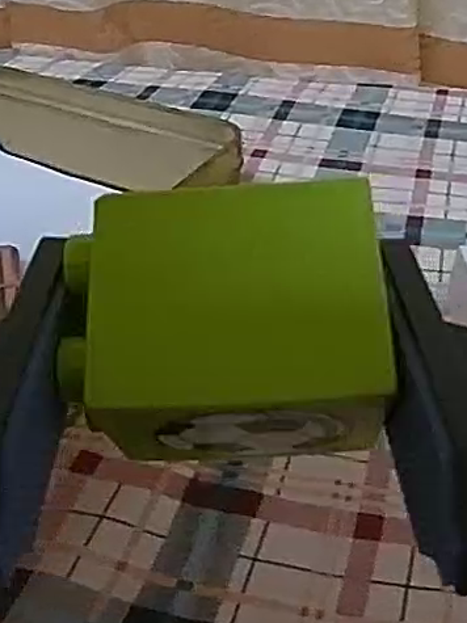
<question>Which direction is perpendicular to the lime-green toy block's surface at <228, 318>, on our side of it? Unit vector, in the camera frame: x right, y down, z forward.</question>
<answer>(-0.02, -0.38, -0.93)</answer>
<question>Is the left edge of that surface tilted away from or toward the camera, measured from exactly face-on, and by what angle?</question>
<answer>away by 2°</answer>
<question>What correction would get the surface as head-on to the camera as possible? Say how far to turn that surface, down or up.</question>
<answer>turn it down by 22°</answer>
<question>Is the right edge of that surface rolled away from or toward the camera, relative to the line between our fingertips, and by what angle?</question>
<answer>toward by 2°</answer>
